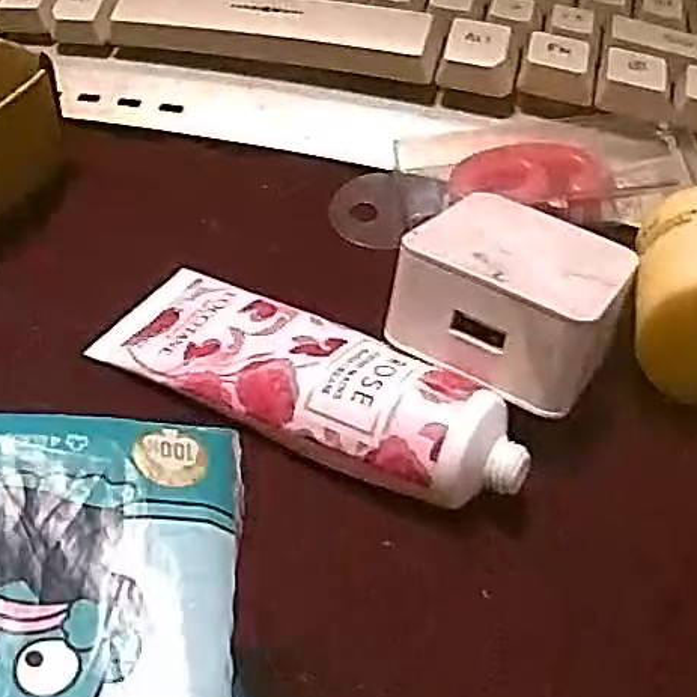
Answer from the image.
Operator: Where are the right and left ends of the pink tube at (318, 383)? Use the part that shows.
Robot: (524, 478) and (108, 294)
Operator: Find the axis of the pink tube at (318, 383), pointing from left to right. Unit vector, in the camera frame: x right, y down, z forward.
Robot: [0.80, 0.32, -0.50]
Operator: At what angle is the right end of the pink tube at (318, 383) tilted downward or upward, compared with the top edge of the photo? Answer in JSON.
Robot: {"direction": "down", "degrees": 24}
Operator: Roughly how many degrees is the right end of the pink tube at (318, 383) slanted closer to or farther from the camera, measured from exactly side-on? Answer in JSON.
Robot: {"direction": "closer", "degrees": 33}
